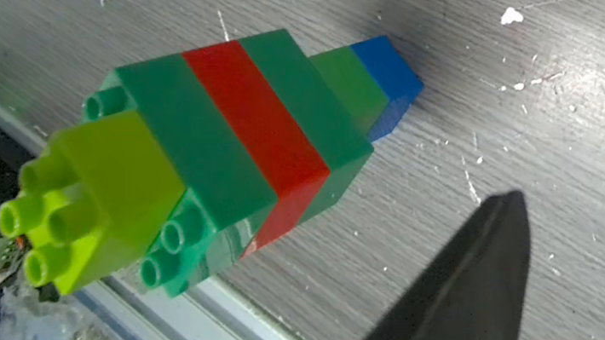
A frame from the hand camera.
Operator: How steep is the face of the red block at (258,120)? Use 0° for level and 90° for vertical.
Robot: 88 deg
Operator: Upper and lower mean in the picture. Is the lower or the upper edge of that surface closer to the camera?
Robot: Lower
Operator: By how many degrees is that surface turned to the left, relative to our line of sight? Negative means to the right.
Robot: -22
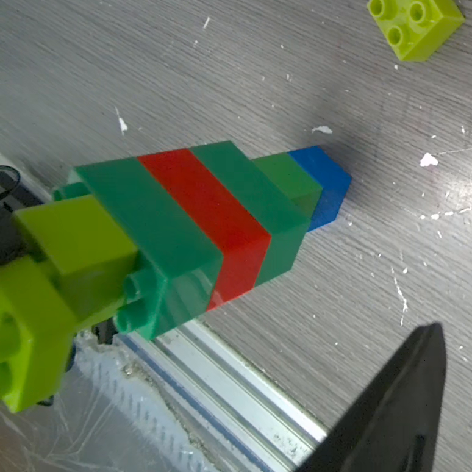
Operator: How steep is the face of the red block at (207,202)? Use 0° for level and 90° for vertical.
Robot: 89 deg
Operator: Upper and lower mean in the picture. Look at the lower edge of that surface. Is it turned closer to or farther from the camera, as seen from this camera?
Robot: Closer
